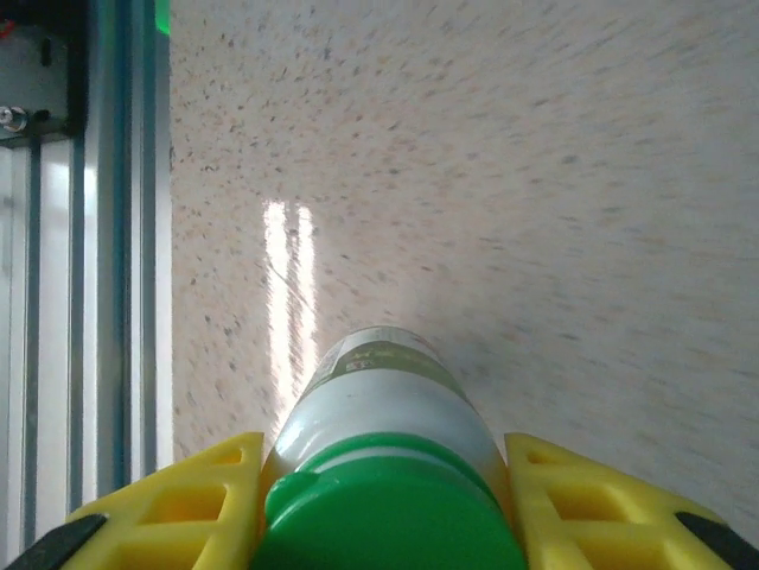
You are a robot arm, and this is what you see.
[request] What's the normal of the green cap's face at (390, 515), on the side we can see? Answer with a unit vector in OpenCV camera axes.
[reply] [-0.01, 0.04, -1.00]
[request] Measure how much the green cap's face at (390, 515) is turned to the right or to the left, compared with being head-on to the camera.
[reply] To the right by 1°.
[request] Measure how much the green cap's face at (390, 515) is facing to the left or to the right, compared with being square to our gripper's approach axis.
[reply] 0°.
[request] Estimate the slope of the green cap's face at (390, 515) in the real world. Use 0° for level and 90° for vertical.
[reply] 15°.
